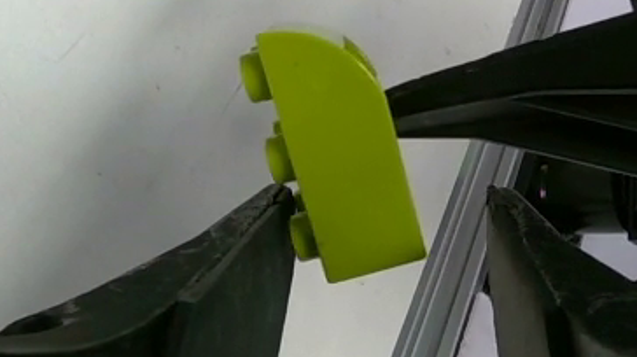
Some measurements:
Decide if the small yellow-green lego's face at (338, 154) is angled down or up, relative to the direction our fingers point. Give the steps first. Normal (right, down, forward): (-0.08, 0.27, -0.96)
Fingers: (0.09, -0.82, 0.56)
Result: Up.
